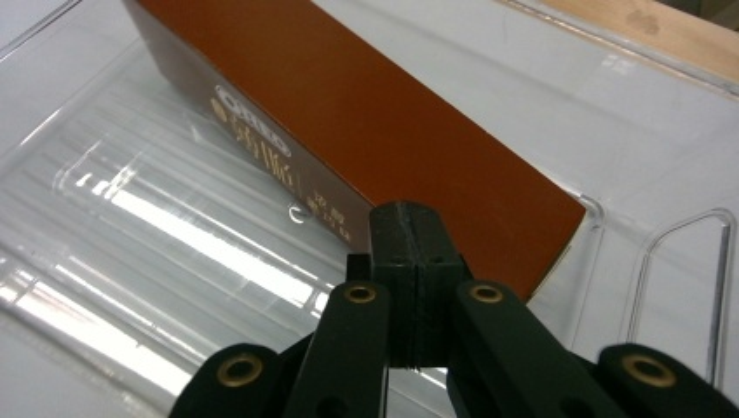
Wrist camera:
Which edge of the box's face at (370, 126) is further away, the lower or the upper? upper
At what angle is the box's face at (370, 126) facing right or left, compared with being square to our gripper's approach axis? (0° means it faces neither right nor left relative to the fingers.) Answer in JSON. {"direction": "right", "degrees": 4}
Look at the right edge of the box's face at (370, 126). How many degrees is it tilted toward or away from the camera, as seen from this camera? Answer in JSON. {"direction": "away", "degrees": 5}
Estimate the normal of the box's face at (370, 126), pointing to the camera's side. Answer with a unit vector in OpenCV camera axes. [0.07, -0.36, -0.93]
